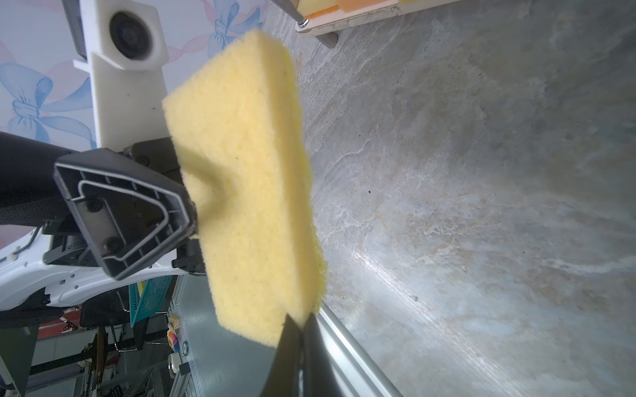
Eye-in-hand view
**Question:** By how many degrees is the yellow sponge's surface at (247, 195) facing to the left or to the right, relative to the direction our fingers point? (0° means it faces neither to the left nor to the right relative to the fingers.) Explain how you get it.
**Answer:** Normal (right, down, forward): x=-0.47, y=0.20, z=-0.86
Fingers: x=-0.08, y=-0.45, z=0.89
Result: 34 degrees left

